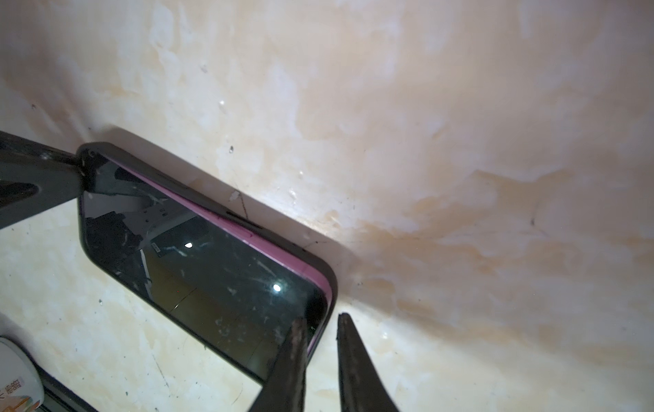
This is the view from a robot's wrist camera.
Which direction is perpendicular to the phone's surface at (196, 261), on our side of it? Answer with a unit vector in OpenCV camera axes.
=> (-0.28, 0.27, -0.92)
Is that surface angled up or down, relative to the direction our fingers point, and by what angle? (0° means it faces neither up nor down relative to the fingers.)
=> 13° up
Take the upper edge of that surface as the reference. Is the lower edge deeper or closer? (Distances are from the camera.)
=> deeper
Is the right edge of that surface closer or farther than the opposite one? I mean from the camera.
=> closer
